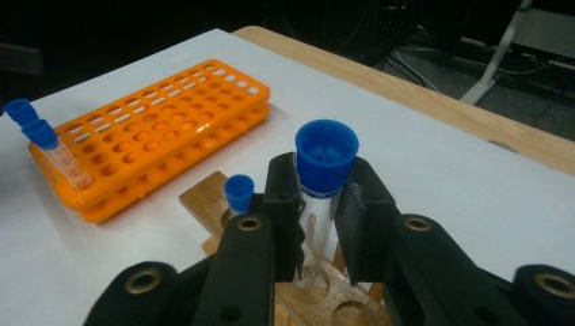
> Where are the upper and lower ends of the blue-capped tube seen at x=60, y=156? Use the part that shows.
x=30, y=121 and x=86, y=187
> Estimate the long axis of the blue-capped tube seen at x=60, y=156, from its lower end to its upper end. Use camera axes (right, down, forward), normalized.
(0.06, -0.63, -0.78)
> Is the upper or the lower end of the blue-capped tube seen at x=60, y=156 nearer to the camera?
The upper end
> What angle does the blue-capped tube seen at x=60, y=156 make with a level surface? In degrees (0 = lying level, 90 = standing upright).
83 degrees
